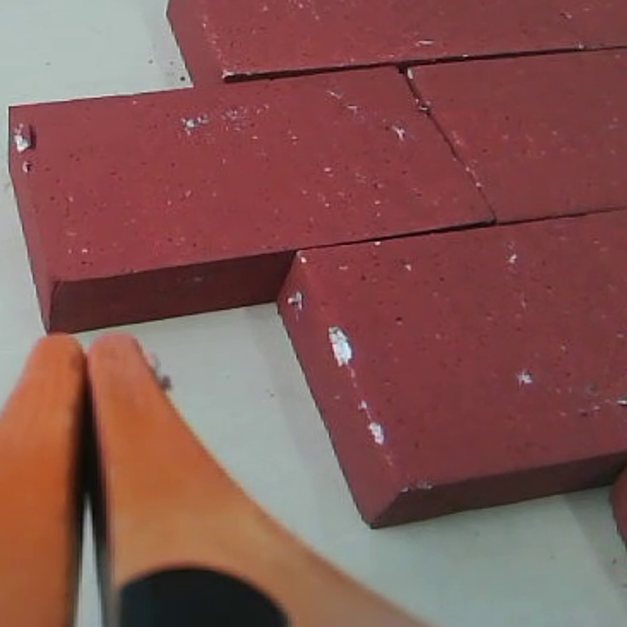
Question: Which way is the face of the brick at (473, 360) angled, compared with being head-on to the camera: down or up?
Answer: up

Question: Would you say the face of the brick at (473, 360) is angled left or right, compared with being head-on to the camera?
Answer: right

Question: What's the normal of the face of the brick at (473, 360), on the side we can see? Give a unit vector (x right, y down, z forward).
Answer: x=0.26, y=-0.52, z=-0.81

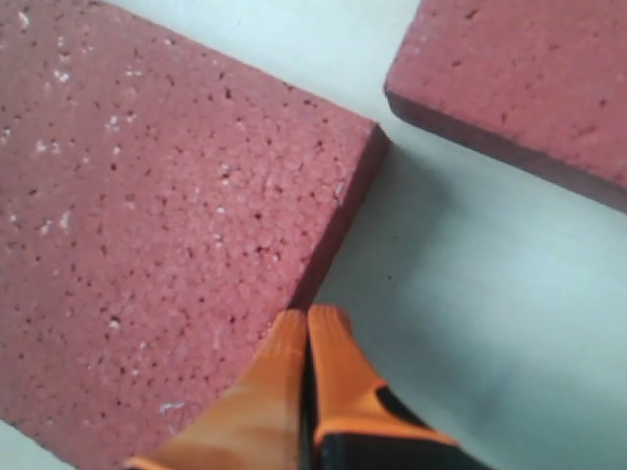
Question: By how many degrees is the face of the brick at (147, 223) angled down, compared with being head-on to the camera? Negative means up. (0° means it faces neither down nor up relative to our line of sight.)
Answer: 4

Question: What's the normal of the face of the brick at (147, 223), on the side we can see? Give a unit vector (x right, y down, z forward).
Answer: x=-0.22, y=0.08, z=-0.97

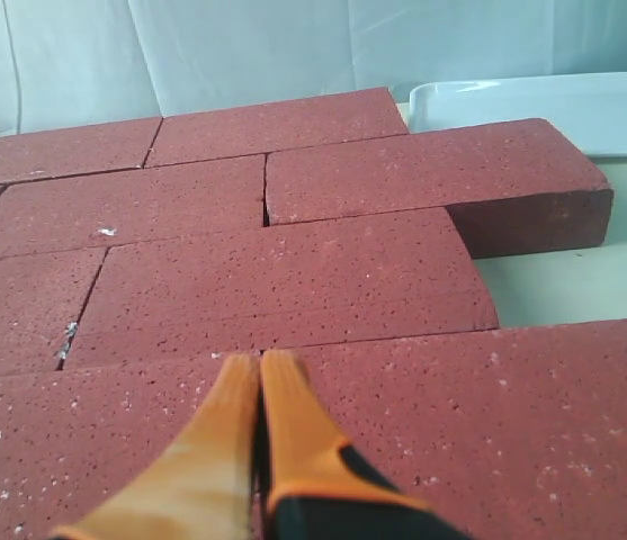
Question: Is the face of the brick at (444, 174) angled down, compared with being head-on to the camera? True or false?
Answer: false

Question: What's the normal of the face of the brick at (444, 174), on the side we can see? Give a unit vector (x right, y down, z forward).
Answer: x=-0.09, y=-0.78, z=-0.62

